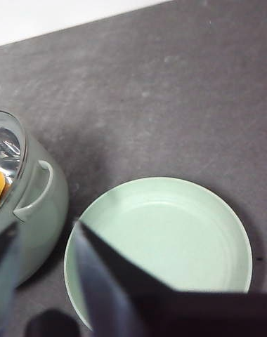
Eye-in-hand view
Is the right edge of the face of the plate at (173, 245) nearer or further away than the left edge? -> nearer
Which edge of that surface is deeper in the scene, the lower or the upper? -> upper
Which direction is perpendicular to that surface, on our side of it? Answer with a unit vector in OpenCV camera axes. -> (-0.32, -0.54, -0.78)
